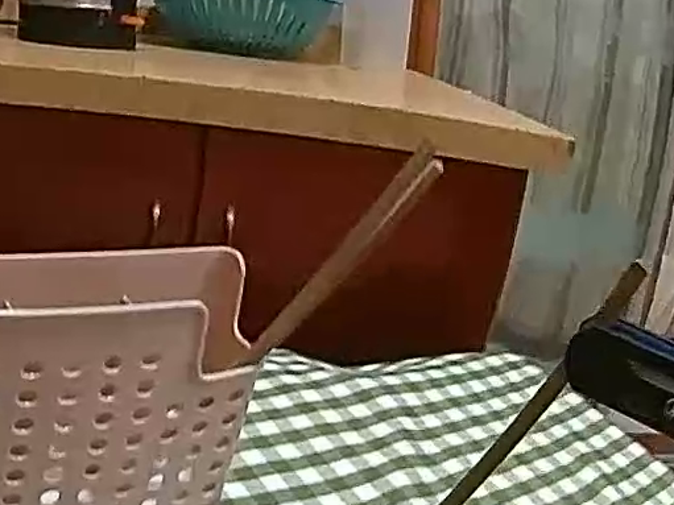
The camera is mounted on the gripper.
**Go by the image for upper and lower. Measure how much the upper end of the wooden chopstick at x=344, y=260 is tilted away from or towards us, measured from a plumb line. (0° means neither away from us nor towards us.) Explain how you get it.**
Ends: upper x=436, y=151; lower x=245, y=363
Axis, lower to upper (right, down, forward): x=0.68, y=-0.70, z=-0.22
Up: x=0.20, y=-0.94, z=-0.28
Result: 1 deg away from us

